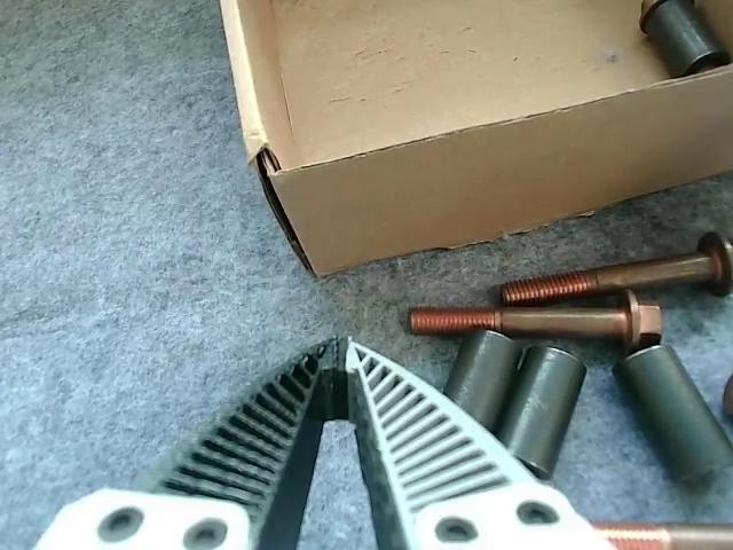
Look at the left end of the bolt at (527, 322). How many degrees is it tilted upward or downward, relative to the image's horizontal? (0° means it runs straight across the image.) up by 1 degree
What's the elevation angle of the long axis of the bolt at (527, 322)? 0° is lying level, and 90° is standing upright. 6 degrees
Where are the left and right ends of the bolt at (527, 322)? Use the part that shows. (409, 320) and (662, 325)
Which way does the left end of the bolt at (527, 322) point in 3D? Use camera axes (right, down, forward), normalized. [-0.96, 0.01, 0.29]
